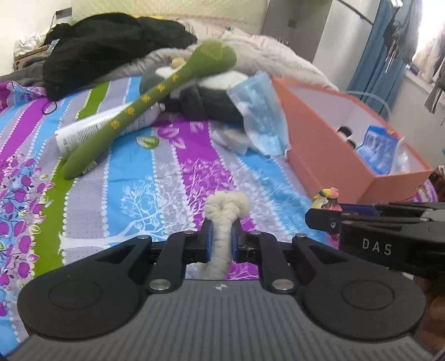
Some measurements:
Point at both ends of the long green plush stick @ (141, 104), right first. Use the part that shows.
(230, 45) and (64, 178)
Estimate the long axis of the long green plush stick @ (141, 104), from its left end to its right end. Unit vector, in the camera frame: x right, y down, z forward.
x=0.60, y=-0.71, z=0.37
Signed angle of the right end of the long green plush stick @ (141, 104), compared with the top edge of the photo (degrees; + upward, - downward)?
39
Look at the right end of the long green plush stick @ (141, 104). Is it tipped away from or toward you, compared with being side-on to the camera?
away
